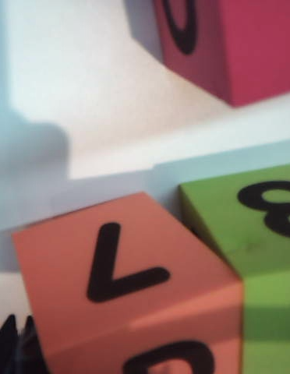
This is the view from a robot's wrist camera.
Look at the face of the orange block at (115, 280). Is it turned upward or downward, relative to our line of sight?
upward
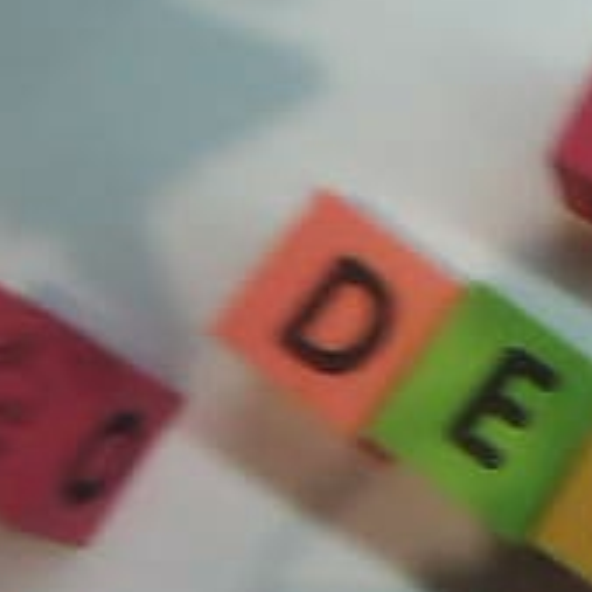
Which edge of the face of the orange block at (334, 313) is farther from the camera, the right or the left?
the left edge
